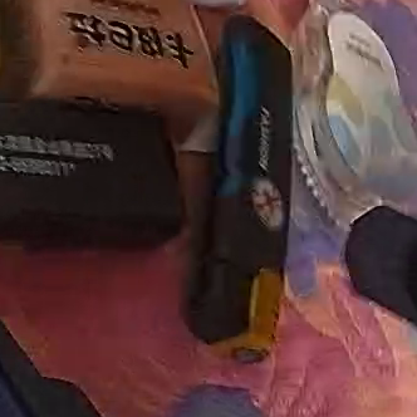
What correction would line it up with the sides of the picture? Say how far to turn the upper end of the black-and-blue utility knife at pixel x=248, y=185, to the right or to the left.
Turn it left by 5°.

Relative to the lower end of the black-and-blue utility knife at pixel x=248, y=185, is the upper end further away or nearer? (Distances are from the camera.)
Further away.

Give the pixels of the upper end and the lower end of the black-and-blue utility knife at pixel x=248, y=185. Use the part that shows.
x=254, y=15 and x=224, y=353

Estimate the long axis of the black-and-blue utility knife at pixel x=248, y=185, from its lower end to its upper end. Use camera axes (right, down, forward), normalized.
[0.11, -0.82, 0.57]

